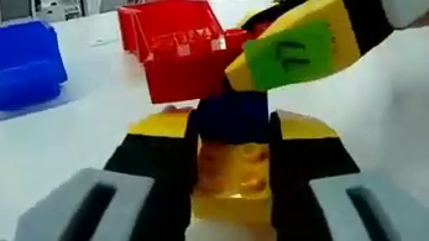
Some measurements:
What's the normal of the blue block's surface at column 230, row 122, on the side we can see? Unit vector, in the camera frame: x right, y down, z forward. (-0.13, 0.15, -0.98)
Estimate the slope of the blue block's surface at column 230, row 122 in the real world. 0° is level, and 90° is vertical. 66°.
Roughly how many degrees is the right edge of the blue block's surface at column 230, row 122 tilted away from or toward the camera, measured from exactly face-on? Toward by 4°.
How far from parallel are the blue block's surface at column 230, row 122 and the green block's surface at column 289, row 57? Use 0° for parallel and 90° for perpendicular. 21°.
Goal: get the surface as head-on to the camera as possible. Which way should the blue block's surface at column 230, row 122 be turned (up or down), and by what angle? Turn it up by 10°.
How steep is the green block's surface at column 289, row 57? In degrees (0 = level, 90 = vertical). 86°.
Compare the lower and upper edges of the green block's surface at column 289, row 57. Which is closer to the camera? Upper.
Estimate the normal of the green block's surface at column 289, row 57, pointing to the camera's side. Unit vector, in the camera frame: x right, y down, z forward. (-0.22, 0.48, -0.85)
